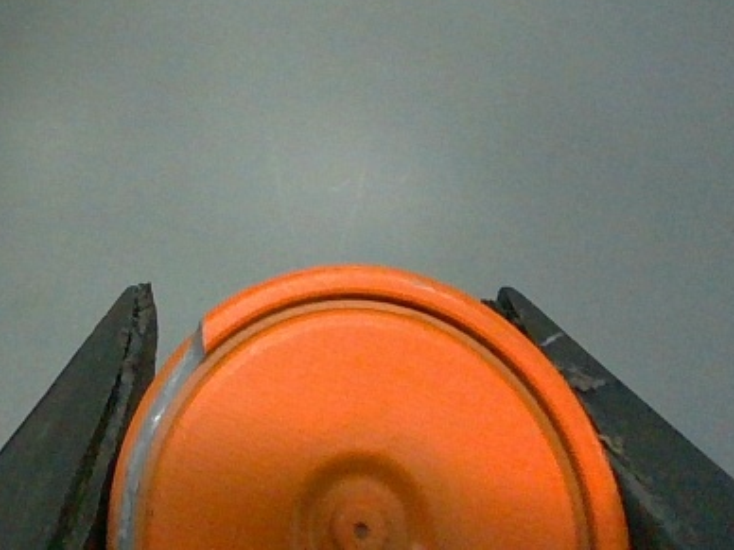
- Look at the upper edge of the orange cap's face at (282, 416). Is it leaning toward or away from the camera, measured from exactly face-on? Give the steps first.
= Normal (right, down, forward): x=0.03, y=-0.35, z=-0.94
Result: Away.
